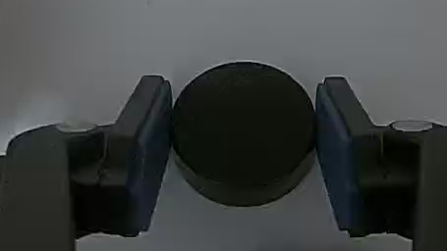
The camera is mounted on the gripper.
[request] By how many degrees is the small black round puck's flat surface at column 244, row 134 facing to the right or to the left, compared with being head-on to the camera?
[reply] To the left by 4 degrees.
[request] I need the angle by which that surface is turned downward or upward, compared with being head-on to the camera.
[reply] Upward by 22 degrees.
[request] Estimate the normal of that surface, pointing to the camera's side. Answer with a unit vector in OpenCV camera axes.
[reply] (-0.09, -0.39, -0.92)
